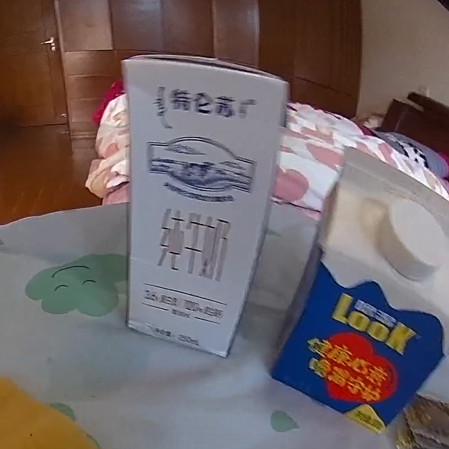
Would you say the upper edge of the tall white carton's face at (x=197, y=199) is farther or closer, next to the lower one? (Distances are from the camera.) Closer.
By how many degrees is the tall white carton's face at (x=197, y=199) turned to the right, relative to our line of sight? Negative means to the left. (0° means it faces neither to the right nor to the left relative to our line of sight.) -8
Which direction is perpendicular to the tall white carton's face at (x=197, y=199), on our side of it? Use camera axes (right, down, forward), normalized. x=-0.08, y=0.41, z=-0.91
